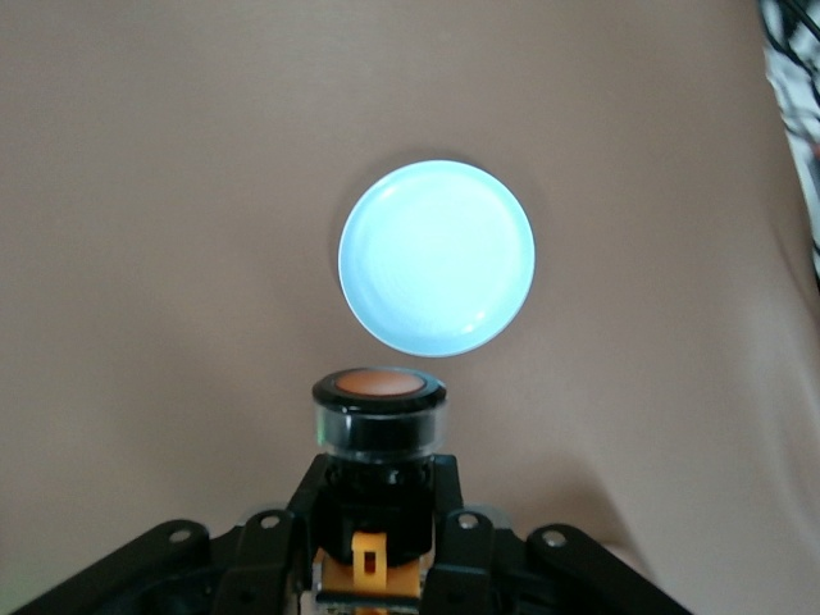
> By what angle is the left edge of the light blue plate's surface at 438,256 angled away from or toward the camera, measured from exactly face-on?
8° toward
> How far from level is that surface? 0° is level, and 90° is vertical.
1°
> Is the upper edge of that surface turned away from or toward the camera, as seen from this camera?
Toward
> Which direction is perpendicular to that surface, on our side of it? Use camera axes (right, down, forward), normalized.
x=0.08, y=0.26, z=-0.96
